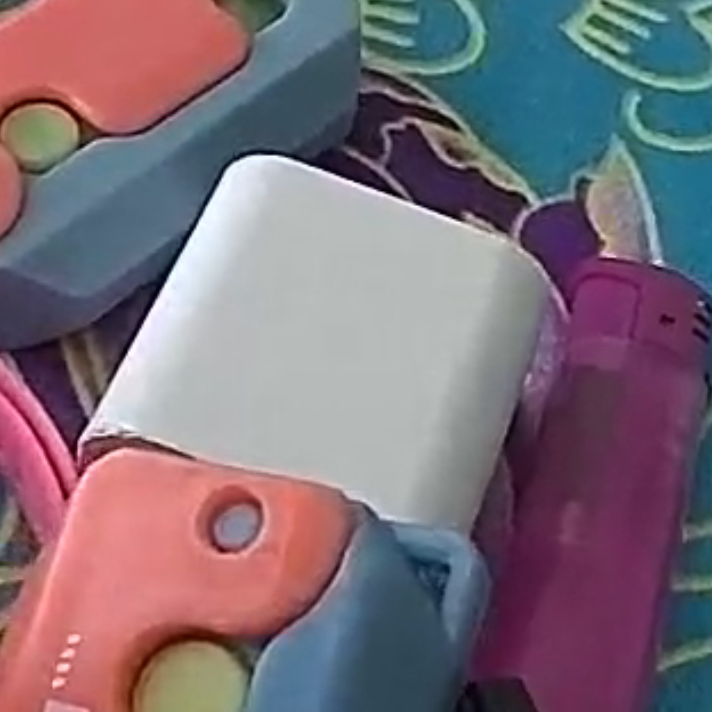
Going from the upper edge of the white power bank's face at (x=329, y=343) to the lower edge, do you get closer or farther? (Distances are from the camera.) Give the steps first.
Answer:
Normal (right, down, forward): [0.13, -0.53, -0.83]
Result: closer
